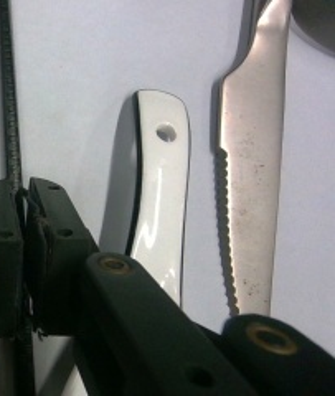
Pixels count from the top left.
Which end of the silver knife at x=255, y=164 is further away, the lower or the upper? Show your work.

Ends: upper x=263, y=2; lower x=247, y=314
Axis, lower to upper (right, down, forward): (0.08, -0.97, 0.25)
Result: upper

